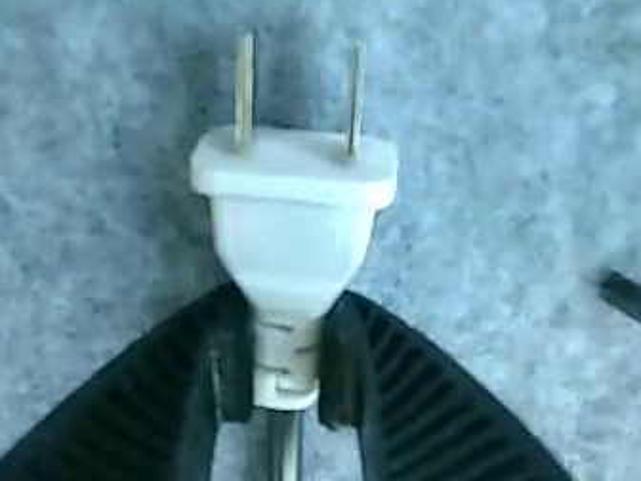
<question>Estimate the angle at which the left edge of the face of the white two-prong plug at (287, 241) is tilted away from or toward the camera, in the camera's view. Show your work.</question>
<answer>Normal (right, down, forward): (-0.09, 0.59, -0.80)
Result: Away from the camera by 9 deg</answer>
